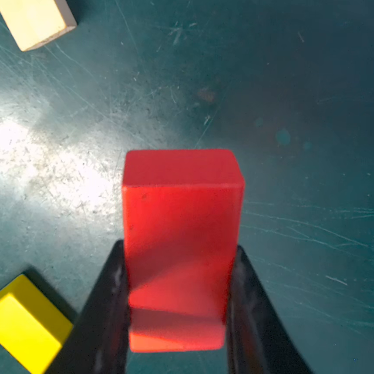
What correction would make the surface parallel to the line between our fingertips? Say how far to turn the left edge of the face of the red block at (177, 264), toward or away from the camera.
Turn it 1 degree away from the camera.

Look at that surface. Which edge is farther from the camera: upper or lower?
The lower edge.

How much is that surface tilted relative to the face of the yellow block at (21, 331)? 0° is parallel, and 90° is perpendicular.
10 degrees.

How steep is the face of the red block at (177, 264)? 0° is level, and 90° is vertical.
8 degrees.

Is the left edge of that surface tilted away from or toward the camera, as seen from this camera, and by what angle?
4 degrees toward the camera.

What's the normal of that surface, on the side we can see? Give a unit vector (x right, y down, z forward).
x=0.07, y=0.57, z=-0.82

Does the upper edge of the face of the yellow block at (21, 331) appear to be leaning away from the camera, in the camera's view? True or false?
False.

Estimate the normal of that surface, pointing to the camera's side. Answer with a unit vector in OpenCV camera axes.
x=0.04, y=0.42, z=-0.91

